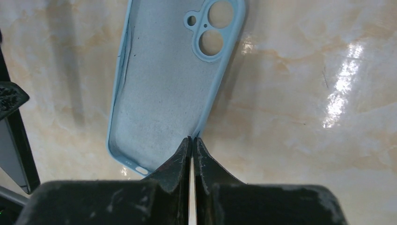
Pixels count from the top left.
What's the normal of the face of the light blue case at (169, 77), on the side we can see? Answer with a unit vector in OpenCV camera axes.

[-0.33, 0.26, -0.91]

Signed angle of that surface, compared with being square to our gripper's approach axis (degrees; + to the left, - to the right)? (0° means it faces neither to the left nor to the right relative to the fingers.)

23

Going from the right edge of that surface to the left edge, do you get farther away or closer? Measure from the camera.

Farther away.

